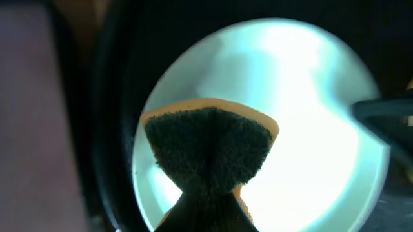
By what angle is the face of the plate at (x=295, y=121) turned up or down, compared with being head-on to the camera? 9° down
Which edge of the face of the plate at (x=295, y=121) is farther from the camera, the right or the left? right
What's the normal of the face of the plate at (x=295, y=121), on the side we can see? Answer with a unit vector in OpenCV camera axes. [0.16, 0.11, -0.98]
